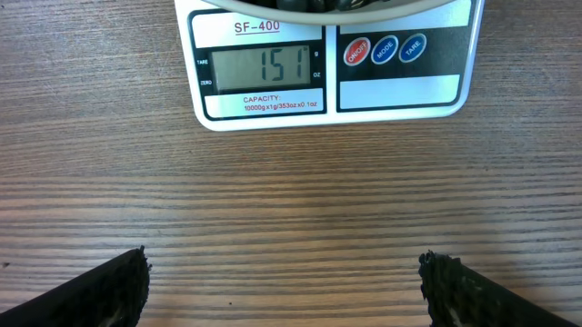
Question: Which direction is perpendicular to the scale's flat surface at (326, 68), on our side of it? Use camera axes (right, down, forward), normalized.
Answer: x=0.02, y=0.38, z=-0.92

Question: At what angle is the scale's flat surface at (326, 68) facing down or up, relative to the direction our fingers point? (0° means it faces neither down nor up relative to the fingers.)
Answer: Up by 4°

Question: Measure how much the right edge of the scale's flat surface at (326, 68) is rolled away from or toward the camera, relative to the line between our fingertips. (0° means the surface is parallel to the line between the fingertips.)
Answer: Away from the camera by 1°

